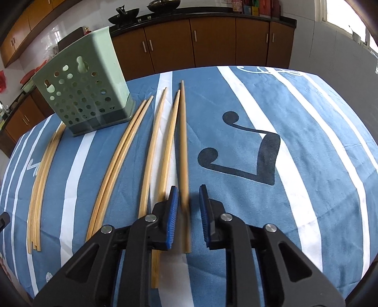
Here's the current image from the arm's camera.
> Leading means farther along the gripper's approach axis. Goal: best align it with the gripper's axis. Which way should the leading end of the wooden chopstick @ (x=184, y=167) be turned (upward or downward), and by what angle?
Turn it 40 deg down
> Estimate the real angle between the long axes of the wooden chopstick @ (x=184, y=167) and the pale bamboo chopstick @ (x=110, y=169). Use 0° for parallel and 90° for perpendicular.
11 deg
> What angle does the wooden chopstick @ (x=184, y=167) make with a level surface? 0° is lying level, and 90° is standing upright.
0 deg
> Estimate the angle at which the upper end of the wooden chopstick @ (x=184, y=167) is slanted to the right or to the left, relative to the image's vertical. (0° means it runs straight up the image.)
2 deg left
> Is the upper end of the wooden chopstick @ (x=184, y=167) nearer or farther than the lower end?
Farther
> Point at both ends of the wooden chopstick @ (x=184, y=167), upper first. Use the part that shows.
(x=182, y=80) and (x=187, y=253)
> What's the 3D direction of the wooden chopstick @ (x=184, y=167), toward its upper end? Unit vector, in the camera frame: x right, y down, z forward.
(-0.04, -0.81, 0.58)
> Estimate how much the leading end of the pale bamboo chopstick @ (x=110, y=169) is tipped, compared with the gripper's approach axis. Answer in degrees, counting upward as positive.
41
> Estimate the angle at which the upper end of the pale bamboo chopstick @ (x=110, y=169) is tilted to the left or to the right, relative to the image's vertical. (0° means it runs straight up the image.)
22 deg right
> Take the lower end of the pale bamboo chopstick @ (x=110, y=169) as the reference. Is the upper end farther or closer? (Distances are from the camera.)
Farther
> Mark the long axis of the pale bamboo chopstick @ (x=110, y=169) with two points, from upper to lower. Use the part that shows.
(x=145, y=99) and (x=87, y=241)
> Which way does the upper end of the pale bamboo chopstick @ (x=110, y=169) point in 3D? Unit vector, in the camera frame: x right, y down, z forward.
(0.14, -0.82, 0.56)
